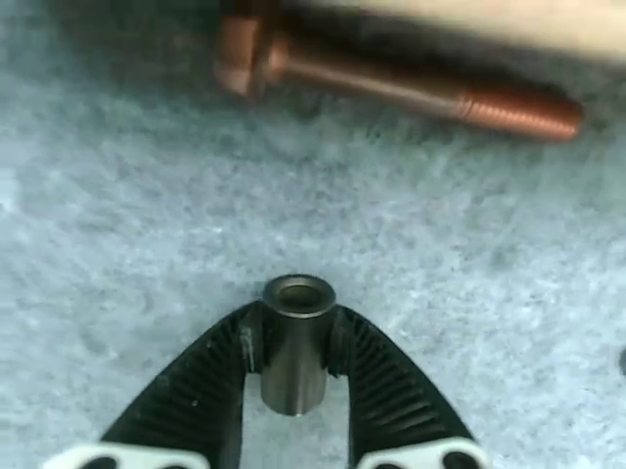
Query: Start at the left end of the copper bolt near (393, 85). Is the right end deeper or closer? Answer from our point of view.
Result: deeper
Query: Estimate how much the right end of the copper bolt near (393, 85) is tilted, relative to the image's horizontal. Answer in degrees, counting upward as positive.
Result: -13
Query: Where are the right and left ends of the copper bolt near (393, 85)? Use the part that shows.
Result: (579, 127) and (218, 45)
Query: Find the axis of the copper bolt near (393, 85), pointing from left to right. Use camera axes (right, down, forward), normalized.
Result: x=0.96, y=0.12, z=0.24
